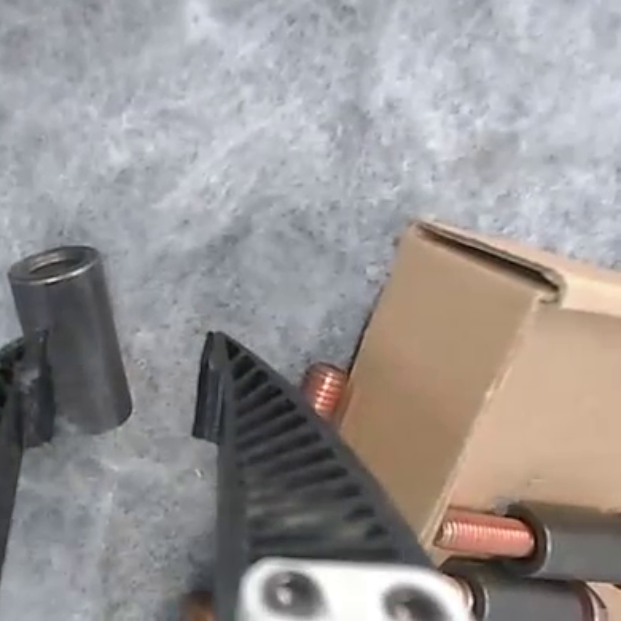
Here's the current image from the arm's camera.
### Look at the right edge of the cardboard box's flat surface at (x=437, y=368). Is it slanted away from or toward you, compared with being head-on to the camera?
toward

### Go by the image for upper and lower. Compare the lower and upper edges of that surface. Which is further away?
upper

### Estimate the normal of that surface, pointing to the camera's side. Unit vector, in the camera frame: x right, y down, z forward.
(-0.79, -0.20, -0.58)

